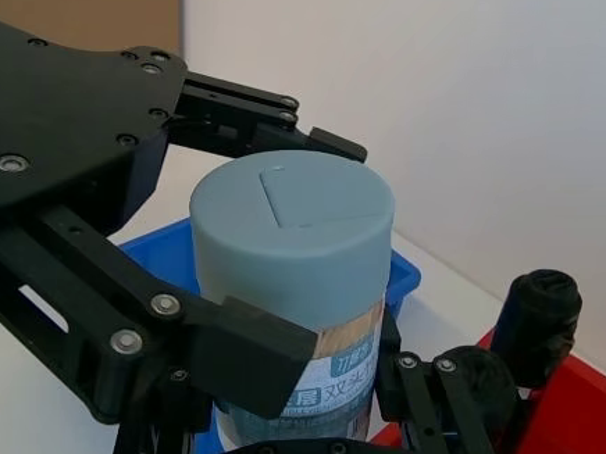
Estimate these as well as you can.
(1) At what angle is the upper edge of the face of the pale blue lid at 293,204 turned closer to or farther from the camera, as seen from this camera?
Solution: 56° farther
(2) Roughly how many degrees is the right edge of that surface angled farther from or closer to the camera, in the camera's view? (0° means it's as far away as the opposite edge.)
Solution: 1° farther
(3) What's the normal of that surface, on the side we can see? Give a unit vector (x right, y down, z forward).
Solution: x=0.02, y=-0.80, z=-0.60
